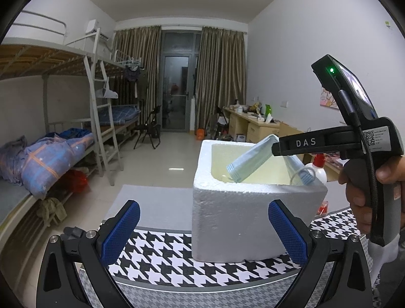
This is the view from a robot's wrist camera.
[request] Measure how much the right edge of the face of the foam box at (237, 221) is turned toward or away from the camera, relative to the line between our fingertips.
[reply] Toward by 4 degrees.
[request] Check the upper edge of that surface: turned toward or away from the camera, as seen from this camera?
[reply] Toward.
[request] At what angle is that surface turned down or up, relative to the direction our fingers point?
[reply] Down by 8 degrees.
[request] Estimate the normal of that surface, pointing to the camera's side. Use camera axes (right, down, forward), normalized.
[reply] x=-0.06, y=0.39, z=-0.92
